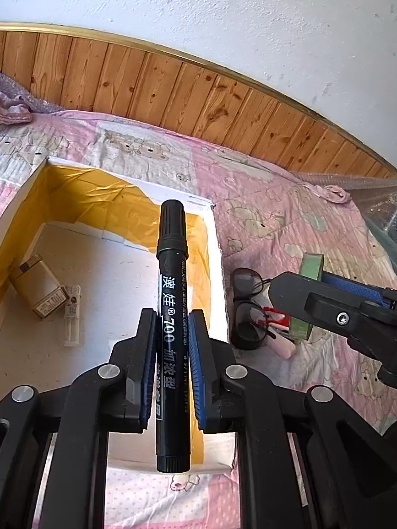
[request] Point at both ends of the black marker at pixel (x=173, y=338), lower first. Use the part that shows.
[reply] (x=173, y=473) and (x=173, y=199)
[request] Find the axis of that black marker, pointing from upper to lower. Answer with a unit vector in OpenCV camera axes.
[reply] x=0.05, y=0.88, z=-0.47
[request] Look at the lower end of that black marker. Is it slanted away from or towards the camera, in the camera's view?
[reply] Towards the camera.
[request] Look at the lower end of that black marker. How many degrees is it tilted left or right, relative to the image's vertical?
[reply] 0 degrees.
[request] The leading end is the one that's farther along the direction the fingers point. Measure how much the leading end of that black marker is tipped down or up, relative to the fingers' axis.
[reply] Up by 43 degrees.
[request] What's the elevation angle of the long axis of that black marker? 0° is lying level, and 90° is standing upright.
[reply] 10 degrees.
